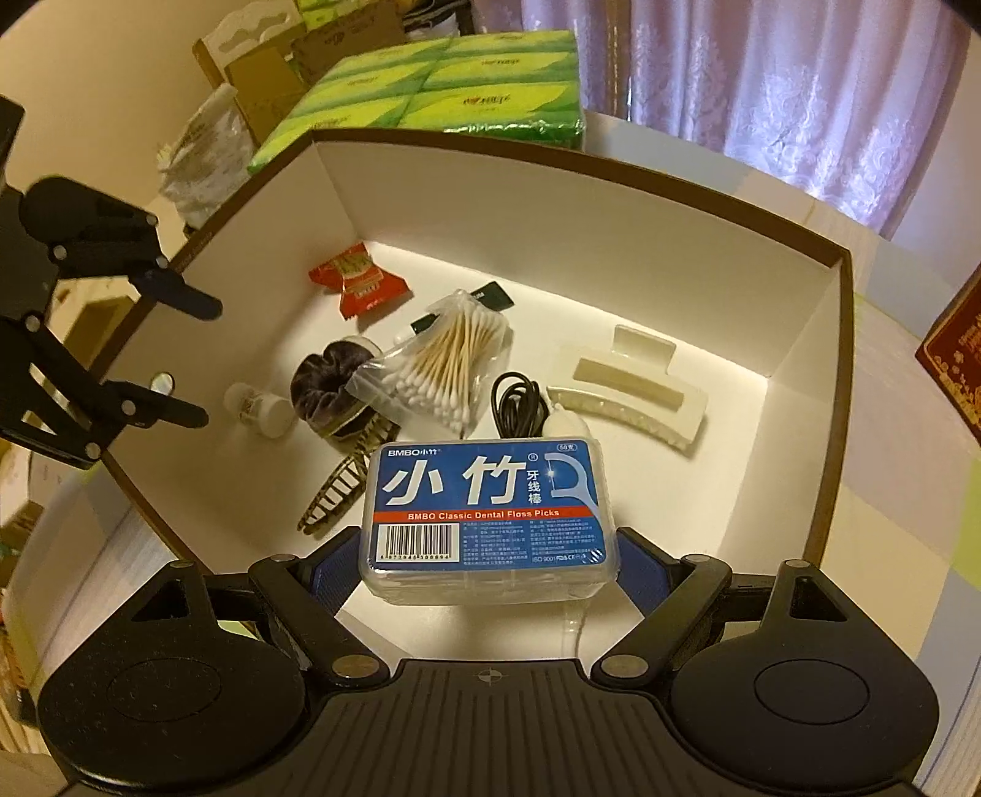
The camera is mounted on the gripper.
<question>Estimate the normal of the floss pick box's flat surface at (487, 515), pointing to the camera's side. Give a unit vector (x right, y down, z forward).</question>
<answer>[-0.02, -0.65, -0.76]</answer>
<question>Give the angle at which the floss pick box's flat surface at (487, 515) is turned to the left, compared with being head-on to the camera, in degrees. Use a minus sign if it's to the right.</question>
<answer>1</answer>
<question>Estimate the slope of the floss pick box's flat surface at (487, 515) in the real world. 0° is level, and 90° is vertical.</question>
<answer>13 degrees</answer>
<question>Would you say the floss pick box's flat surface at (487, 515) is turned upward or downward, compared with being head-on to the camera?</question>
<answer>Up</answer>
